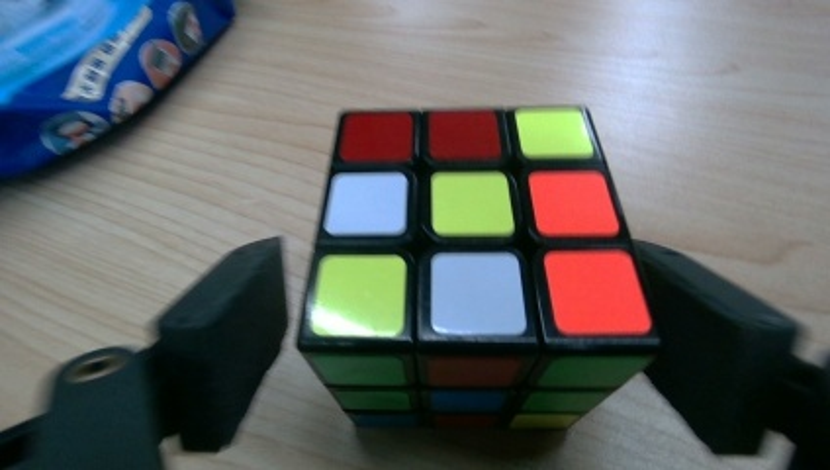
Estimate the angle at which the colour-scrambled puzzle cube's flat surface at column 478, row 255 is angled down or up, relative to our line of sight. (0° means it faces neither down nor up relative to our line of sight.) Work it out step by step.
Normal (right, down, forward): x=-0.04, y=-0.56, z=-0.83
Result: up by 31 deg
